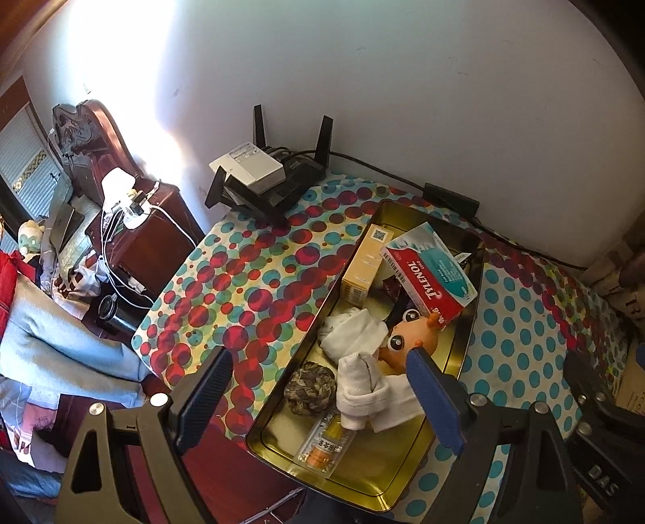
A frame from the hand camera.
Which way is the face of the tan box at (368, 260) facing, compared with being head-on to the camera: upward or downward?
up

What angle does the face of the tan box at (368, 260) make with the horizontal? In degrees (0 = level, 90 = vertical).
2°

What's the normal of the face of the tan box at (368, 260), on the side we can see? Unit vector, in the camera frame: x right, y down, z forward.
x=-0.04, y=-0.53, z=-0.85

